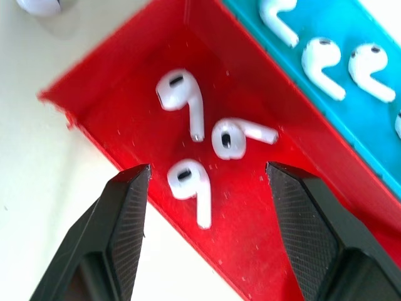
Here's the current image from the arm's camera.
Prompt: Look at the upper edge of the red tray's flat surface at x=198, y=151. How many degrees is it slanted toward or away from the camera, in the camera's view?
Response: away by 4°

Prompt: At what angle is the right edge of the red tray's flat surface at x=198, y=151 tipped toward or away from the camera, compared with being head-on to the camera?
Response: away by 6°

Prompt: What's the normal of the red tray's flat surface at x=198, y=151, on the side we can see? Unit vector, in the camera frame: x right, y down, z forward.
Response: x=0.11, y=-0.07, z=-0.99

